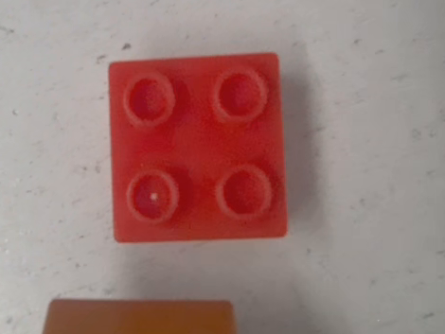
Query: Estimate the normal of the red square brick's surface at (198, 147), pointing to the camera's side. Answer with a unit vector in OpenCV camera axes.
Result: [0.12, -0.02, -0.99]
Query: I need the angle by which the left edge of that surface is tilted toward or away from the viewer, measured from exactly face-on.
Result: 5 degrees toward.
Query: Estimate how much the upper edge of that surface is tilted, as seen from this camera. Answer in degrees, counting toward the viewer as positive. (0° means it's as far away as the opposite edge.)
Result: -3
